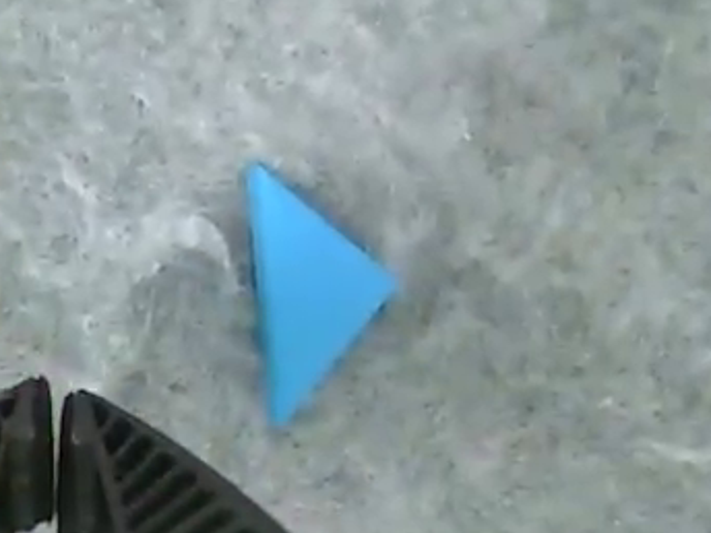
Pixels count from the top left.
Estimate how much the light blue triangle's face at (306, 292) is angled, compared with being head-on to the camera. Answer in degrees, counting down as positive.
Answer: 3
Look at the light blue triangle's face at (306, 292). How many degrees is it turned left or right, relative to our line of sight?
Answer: 15° right.
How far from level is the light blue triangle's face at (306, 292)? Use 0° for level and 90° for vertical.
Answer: 1°.
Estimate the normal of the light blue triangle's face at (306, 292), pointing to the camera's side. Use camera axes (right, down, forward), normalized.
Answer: [0.30, 0.03, -0.95]
